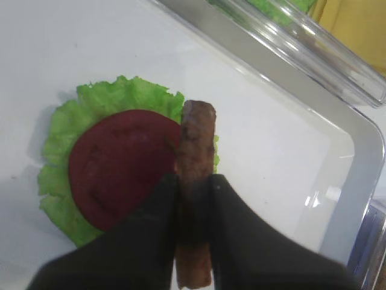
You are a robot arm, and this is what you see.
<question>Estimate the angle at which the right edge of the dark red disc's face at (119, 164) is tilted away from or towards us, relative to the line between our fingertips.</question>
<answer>19° away.</answer>
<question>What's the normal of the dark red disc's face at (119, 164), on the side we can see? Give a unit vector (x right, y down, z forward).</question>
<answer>[0.33, -0.01, -0.94]</answer>
